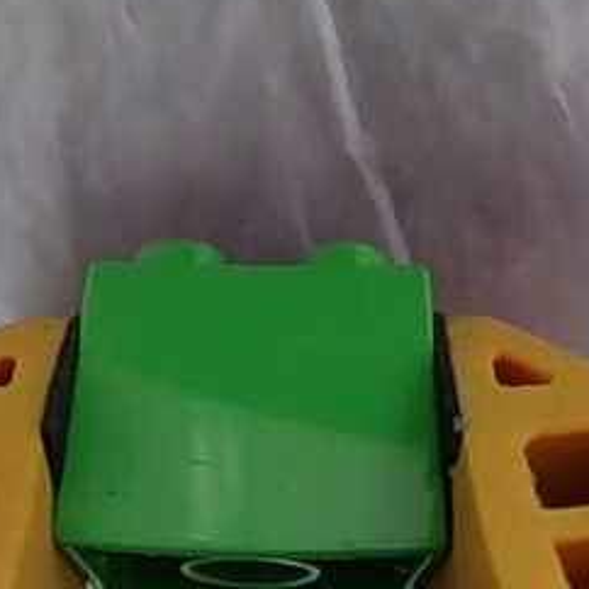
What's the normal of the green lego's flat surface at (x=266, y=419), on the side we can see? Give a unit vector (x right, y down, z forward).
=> x=0.01, y=-0.45, z=-0.89
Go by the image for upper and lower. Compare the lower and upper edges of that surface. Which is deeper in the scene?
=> The upper edge.
